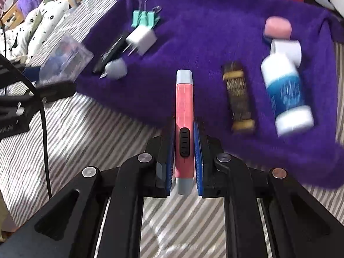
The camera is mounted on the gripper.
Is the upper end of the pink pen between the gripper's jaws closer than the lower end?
No.
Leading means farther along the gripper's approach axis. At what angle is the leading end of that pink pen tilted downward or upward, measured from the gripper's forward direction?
Upward by 48 deg.
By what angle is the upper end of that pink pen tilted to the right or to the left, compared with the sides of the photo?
0 deg.
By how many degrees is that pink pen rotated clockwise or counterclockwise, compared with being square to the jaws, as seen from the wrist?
0 deg.
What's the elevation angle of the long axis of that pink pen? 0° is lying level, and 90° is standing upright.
4 deg.
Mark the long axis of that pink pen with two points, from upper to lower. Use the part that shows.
(185, 69) and (184, 194)
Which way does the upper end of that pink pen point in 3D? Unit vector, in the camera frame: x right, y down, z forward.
x=0.03, y=-0.98, z=0.19
